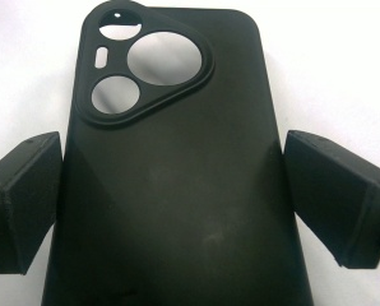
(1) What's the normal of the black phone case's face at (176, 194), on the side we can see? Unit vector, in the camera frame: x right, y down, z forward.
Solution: (0.12, -0.39, -0.91)
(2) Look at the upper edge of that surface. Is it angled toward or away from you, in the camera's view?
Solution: away
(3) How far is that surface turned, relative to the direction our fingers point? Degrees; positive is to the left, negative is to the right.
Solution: 1
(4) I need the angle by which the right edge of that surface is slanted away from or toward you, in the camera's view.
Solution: 4° away
